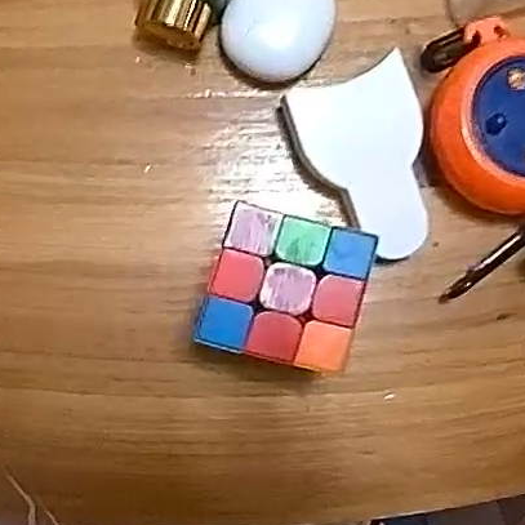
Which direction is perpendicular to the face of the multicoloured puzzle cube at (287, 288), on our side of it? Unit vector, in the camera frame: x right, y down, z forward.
x=0.07, y=-0.05, z=-1.00
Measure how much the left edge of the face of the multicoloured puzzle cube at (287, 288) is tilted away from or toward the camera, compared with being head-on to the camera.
Toward the camera by 6 deg.
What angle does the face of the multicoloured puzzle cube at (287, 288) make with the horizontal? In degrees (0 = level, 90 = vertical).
1 deg.
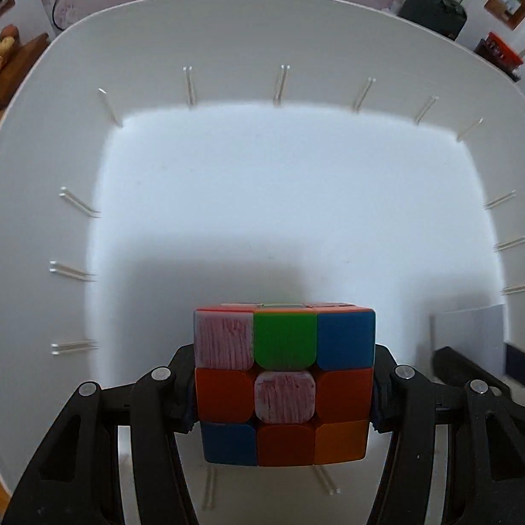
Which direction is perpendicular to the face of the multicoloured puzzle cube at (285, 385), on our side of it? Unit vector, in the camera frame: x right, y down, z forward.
x=0.00, y=-0.16, z=-0.99
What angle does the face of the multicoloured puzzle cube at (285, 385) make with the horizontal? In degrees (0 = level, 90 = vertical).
6 deg.
